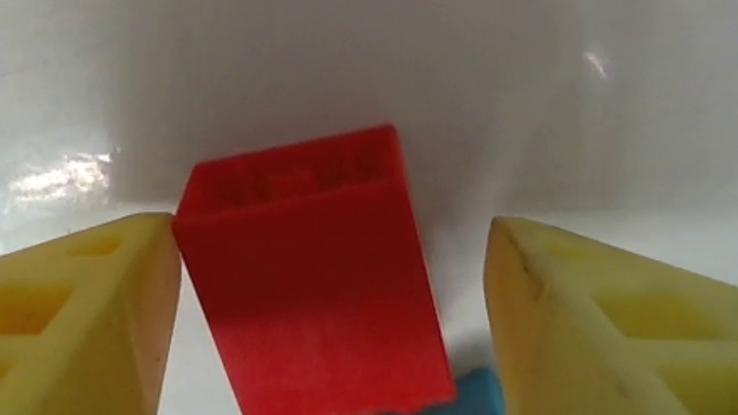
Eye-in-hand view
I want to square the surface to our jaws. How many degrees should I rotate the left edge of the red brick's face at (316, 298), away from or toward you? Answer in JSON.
{"turn": "toward", "degrees": 1}

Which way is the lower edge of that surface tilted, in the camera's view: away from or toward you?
away

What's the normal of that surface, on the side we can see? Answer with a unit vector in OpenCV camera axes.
(0.03, 0.55, -0.84)

